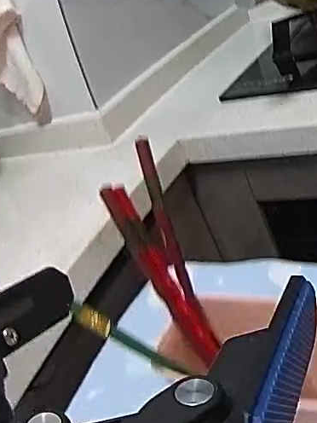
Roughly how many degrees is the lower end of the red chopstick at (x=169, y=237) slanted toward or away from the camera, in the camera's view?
away by 10°

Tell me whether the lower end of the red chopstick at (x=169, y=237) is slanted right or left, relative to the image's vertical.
right

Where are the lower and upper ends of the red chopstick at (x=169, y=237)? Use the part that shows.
(x=206, y=335) and (x=139, y=137)

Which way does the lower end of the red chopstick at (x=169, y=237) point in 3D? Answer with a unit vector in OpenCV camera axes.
[0.31, 0.94, 0.11]

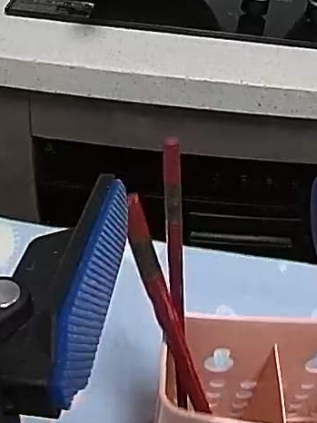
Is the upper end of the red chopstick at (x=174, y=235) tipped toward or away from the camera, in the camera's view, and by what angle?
toward by 27°

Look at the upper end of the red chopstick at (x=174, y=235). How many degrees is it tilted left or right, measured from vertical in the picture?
left by 2°

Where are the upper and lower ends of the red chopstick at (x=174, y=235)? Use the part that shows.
(x=170, y=137) and (x=179, y=333)

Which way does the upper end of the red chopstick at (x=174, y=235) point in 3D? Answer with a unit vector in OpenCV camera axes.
[-0.04, -0.92, -0.39]

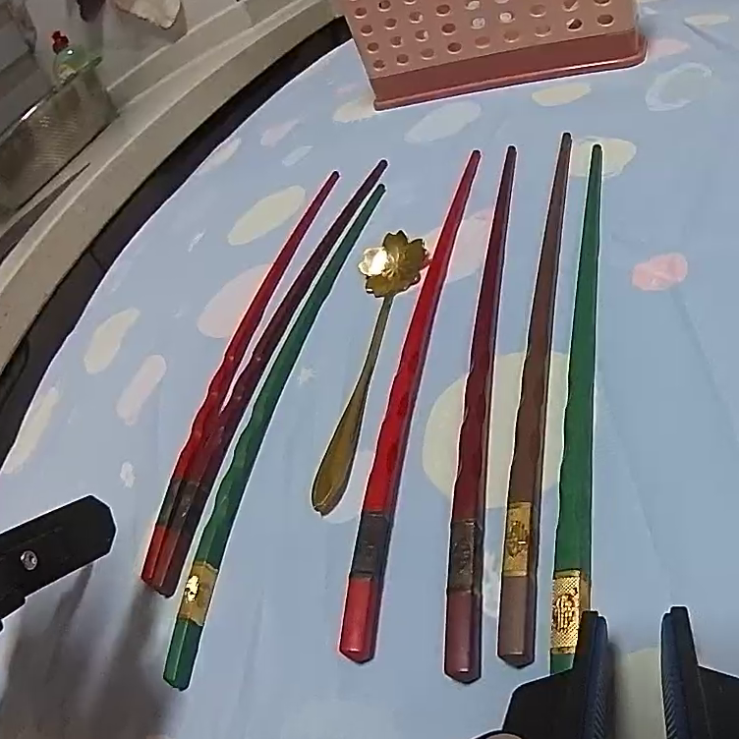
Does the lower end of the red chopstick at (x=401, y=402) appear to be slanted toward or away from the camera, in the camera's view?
toward

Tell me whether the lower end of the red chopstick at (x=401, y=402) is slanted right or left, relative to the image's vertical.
left

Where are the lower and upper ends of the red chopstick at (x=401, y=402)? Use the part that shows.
(x=355, y=661) and (x=477, y=150)

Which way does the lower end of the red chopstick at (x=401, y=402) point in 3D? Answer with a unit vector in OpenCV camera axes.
[-0.22, 0.74, -0.63]

